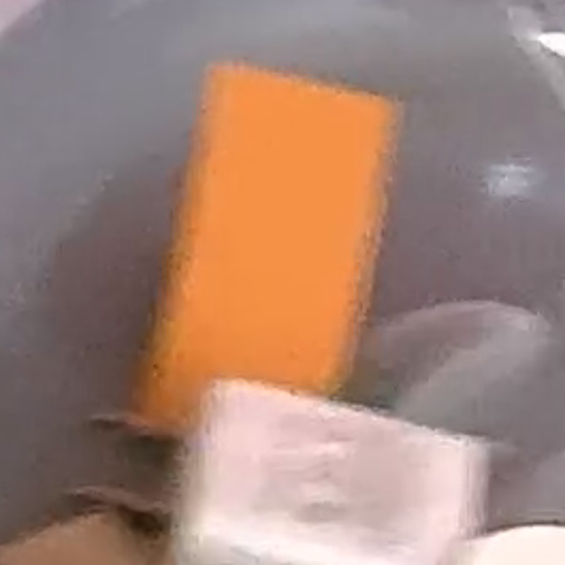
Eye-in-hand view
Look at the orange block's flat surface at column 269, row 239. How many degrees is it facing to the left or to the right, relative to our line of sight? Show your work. Normal (right, down, forward): (0.16, 0.01, -0.99)
Result: To the right by 9 deg
